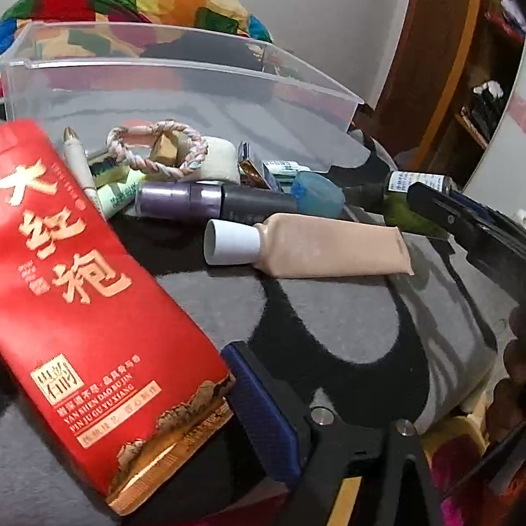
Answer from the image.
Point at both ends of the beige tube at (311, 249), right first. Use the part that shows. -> (415, 255) and (203, 244)
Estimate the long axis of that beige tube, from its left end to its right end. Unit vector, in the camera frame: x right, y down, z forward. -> x=0.89, y=0.03, z=0.45
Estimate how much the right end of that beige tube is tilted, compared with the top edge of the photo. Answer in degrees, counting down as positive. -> 3
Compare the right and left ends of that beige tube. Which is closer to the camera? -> Left
